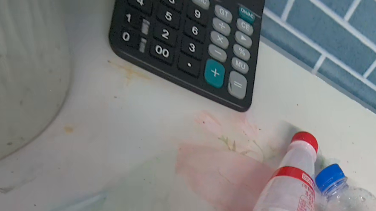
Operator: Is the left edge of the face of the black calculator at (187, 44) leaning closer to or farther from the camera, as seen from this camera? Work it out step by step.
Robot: Normal (right, down, forward): x=0.14, y=-0.52, z=-0.84
Result: closer to the camera
